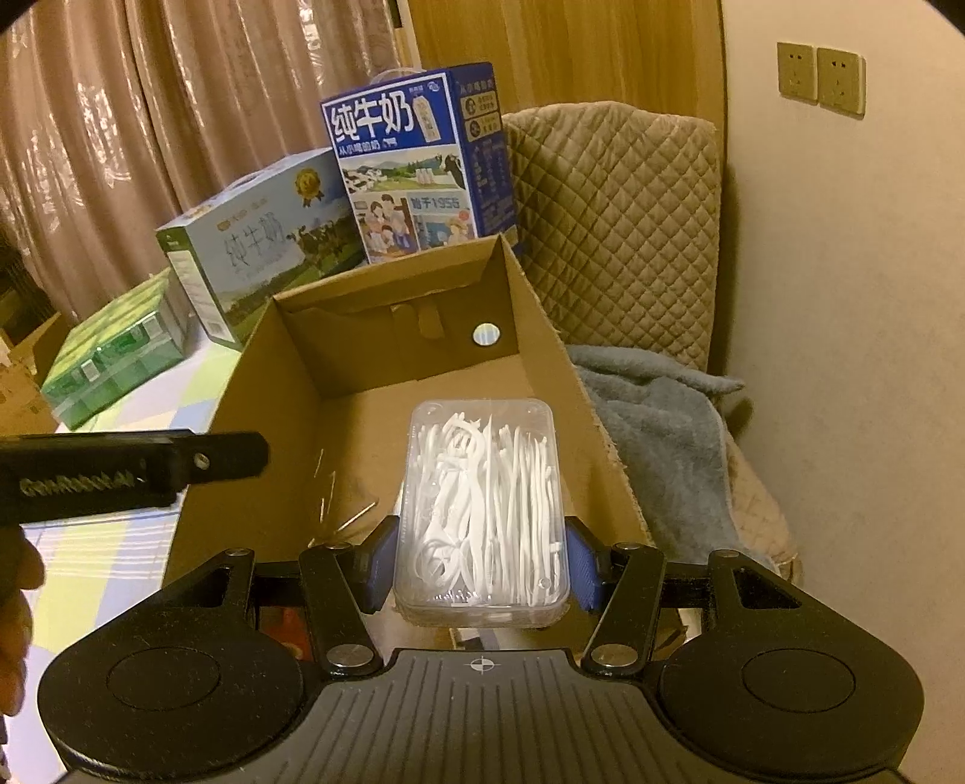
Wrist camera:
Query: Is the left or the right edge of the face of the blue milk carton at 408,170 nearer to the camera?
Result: Right
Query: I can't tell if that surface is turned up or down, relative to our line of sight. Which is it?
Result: Down
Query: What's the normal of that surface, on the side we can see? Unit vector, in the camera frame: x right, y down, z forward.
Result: x=-0.51, y=0.63, z=-0.58
